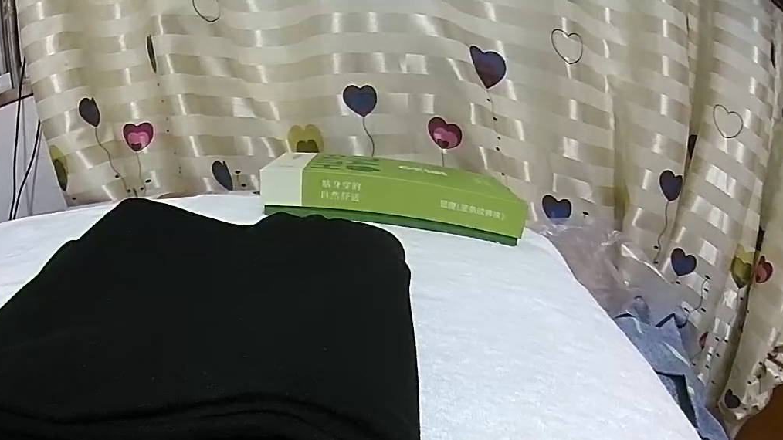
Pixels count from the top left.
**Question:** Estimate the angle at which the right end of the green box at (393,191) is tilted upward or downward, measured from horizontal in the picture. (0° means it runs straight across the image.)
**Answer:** 8° down

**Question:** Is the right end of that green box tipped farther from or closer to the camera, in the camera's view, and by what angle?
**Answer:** 3° farther

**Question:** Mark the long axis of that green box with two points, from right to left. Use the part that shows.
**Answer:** (525,218) and (259,182)

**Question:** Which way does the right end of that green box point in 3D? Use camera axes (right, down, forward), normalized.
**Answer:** x=0.99, y=0.11, z=0.04

